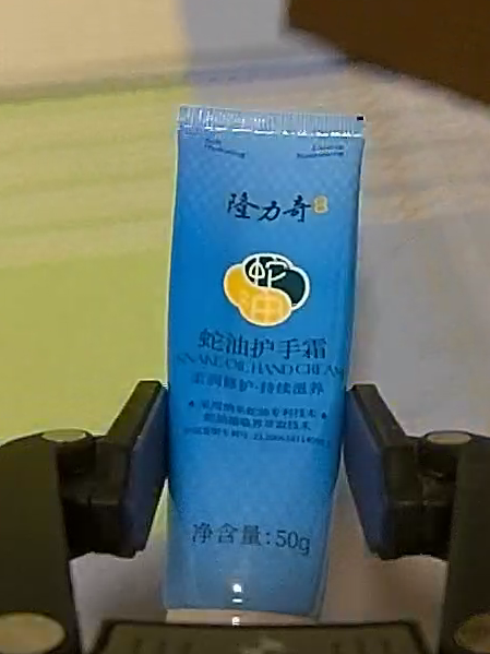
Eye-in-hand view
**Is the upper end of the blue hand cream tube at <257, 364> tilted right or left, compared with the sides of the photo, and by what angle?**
Right by 3°.

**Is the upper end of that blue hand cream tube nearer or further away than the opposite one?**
Nearer.

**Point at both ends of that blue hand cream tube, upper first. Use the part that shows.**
<268, 111> and <246, 615>

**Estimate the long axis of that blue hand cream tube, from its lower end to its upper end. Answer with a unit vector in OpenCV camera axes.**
x=0.04, y=-1.00, z=-0.08

